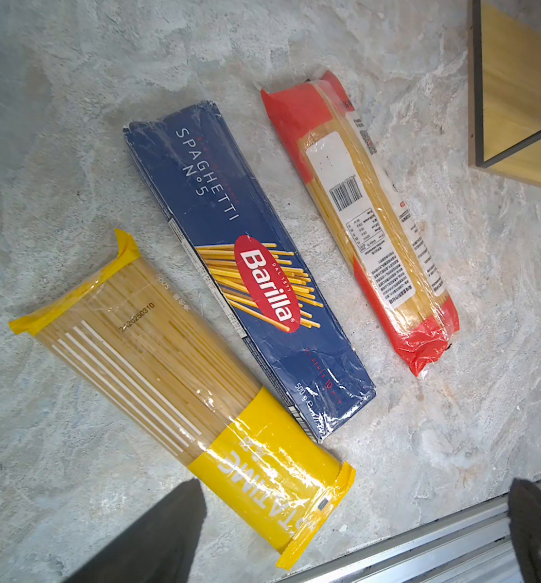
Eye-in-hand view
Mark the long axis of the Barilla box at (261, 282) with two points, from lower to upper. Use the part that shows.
(345, 421) and (157, 111)
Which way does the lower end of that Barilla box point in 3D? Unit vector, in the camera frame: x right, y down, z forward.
x=0.53, y=0.85, z=0.07
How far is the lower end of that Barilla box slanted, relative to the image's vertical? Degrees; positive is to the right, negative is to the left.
31
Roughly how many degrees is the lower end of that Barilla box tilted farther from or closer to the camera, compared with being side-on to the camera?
3° farther from the camera
